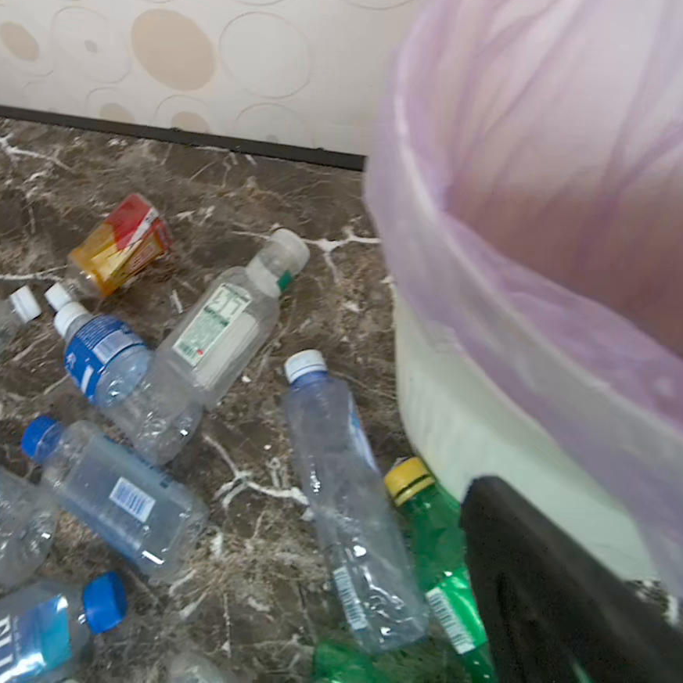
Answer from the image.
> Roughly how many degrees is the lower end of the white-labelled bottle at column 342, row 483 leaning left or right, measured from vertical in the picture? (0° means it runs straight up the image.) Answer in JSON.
{"direction": "right", "degrees": 18}
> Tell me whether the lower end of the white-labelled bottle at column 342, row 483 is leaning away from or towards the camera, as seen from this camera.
towards
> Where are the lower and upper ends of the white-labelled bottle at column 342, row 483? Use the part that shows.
column 395, row 648 and column 300, row 352
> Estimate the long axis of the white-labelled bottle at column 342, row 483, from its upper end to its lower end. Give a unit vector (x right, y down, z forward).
[0.33, 0.87, -0.36]
